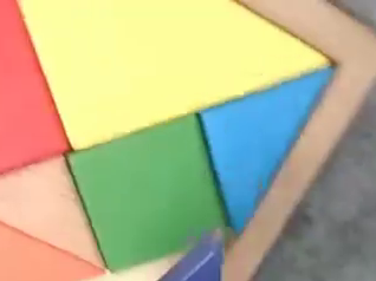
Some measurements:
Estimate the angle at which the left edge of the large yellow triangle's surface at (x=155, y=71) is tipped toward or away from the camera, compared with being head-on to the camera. 3 degrees toward the camera
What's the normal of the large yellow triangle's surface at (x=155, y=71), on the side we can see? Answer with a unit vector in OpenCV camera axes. [0.10, 0.14, -0.98]
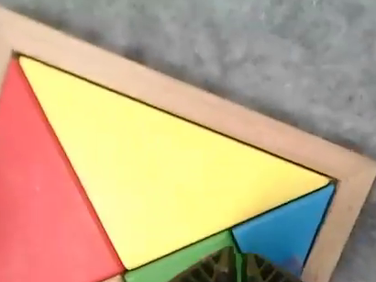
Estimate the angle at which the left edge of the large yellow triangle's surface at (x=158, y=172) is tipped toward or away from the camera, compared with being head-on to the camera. 12 degrees away from the camera
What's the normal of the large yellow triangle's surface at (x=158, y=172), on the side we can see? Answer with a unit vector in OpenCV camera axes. [-0.14, 0.06, -0.99]
